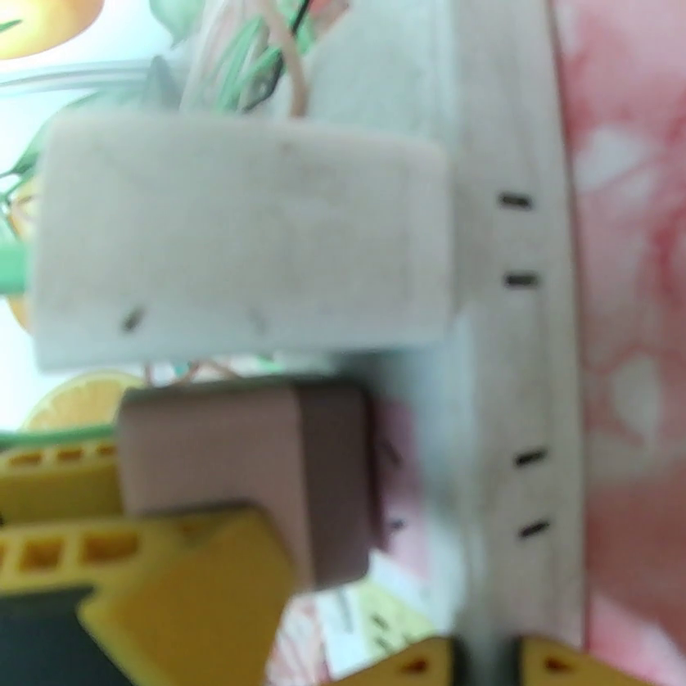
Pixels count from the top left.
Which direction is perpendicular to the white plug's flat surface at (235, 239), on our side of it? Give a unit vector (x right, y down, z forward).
(0.36, -0.03, -0.93)
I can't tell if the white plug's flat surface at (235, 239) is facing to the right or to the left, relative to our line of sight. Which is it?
to the right
